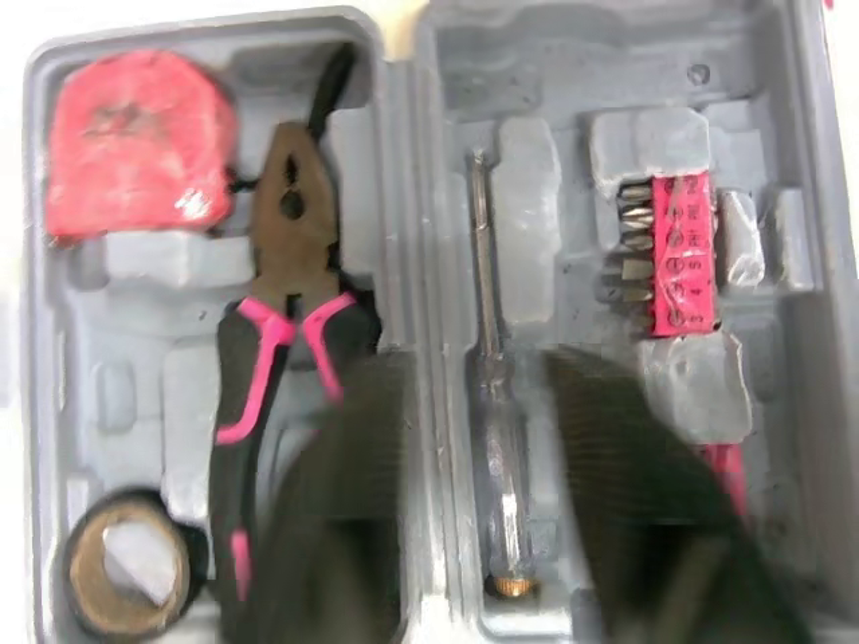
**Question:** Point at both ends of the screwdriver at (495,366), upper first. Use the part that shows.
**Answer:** (474,151) and (518,596)

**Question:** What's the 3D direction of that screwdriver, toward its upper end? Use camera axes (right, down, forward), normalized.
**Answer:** [-0.09, -0.99, 0.04]

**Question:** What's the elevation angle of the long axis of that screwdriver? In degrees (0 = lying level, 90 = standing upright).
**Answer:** 1°.

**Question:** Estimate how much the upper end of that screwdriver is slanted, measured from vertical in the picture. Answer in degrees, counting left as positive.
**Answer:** 6

